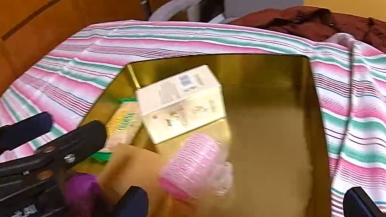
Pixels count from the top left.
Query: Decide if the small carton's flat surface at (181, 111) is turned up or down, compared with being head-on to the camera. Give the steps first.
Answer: Normal (right, down, forward): (0.29, 0.58, -0.76)
Result: Down.
